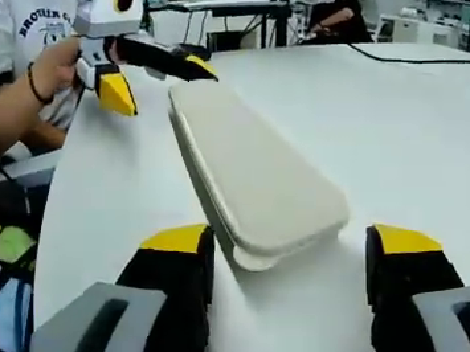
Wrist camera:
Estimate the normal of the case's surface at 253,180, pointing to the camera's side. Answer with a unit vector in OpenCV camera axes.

x=-0.10, y=-0.81, z=-0.58

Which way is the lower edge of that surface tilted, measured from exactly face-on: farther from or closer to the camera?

closer to the camera

